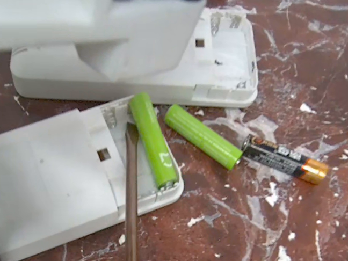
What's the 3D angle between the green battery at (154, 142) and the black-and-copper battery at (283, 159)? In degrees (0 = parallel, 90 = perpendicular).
51°
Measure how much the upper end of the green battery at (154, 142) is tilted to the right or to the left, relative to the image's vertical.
19° left
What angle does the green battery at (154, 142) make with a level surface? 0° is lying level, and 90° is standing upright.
2°
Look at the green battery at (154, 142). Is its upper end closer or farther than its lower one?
farther
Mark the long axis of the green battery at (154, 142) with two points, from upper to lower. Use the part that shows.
(137, 94) and (169, 187)
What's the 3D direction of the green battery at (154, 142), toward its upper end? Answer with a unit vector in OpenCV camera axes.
[-0.34, -0.79, 0.50]
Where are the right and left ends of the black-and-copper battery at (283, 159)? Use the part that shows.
(325, 176) and (243, 144)
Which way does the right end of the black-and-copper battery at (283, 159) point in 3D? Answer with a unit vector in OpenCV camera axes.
[0.94, 0.34, -0.08]
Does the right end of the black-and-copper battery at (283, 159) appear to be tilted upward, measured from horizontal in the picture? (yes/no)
no
